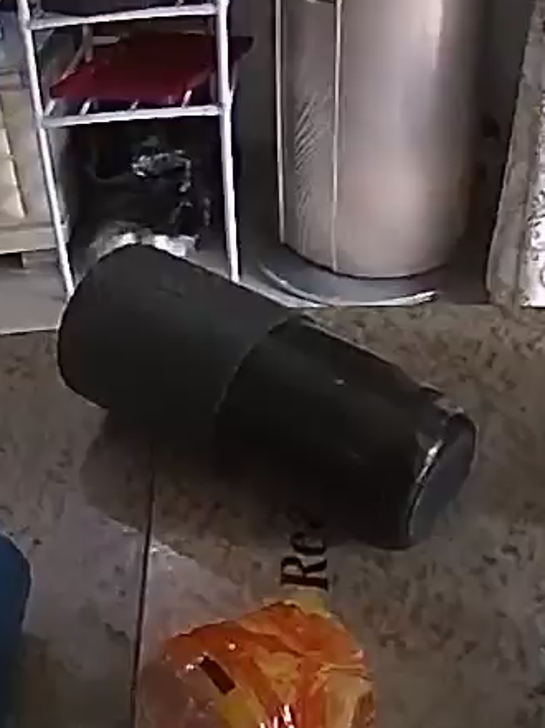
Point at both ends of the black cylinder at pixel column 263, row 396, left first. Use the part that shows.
column 75, row 291 and column 450, row 506

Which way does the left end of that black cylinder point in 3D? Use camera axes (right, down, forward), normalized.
(-0.80, -0.46, 0.39)

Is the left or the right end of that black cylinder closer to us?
right

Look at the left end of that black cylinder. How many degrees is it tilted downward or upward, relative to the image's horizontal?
30° up

